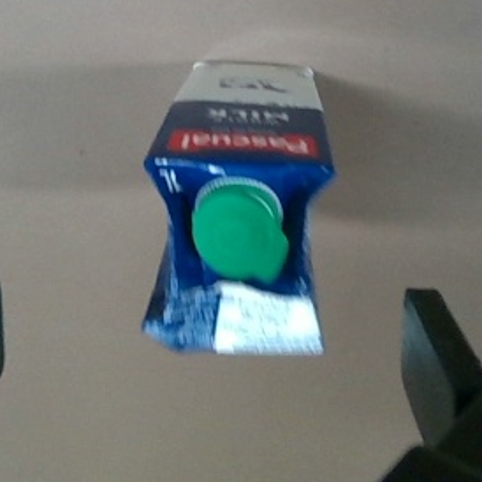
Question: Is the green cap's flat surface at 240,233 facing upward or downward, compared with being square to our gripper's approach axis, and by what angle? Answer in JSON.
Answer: {"direction": "down", "degrees": 3}

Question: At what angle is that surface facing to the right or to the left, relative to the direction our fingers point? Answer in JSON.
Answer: {"direction": "left", "degrees": 4}

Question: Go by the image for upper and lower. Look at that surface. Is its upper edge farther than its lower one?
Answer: no

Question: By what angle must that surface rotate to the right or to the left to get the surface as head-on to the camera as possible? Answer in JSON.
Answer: {"turn": "right", "degrees": 5}

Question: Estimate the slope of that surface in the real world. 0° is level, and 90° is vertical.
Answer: 4 deg

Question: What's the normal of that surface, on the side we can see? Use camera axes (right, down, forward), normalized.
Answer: (-0.08, 0.38, -0.92)

